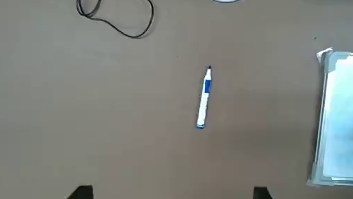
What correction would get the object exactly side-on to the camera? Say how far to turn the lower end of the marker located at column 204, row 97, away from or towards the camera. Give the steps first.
Ends: lower column 199, row 129; upper column 209, row 66
Axis, upper to lower (right, down, forward): x=-0.15, y=0.98, z=0.09
Result: turn it towards the camera by 4 degrees
